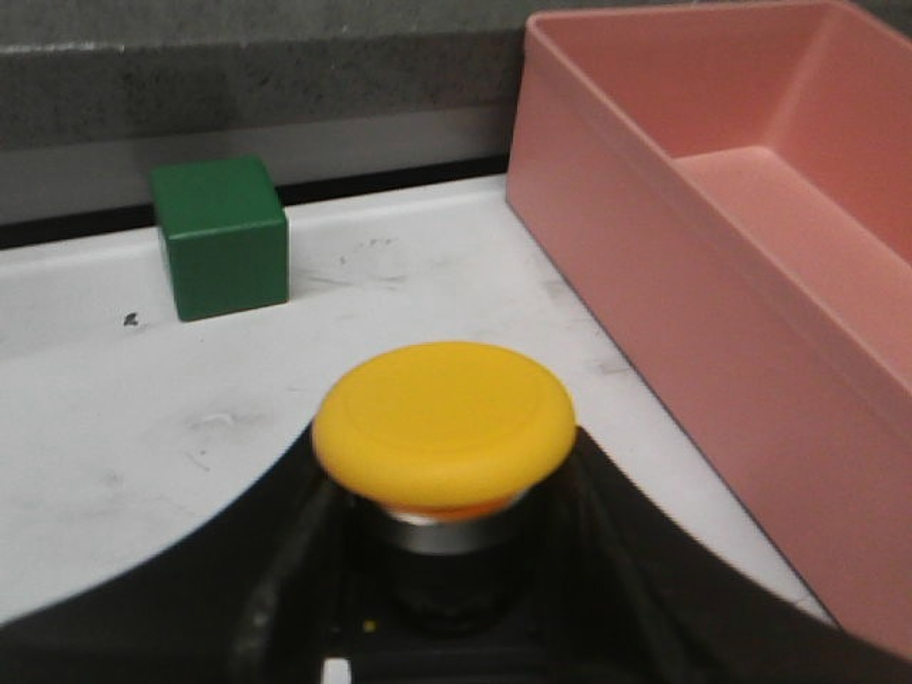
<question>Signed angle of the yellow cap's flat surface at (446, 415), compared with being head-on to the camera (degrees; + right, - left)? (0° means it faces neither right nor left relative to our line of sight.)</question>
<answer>2</answer>
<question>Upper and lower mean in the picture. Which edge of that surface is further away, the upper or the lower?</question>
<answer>Upper</answer>
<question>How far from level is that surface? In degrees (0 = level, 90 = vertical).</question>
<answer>19 degrees</answer>
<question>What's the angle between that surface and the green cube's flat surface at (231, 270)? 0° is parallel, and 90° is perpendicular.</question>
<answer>71 degrees</answer>
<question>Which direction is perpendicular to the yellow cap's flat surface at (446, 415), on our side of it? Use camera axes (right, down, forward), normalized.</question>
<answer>(0.03, -0.87, -0.50)</answer>
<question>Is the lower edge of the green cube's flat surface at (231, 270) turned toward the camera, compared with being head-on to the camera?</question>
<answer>No</answer>
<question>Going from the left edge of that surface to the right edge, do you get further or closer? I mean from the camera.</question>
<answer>Further</answer>
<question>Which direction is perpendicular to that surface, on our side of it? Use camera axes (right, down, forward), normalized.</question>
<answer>(0.41, 0.72, -0.56)</answer>
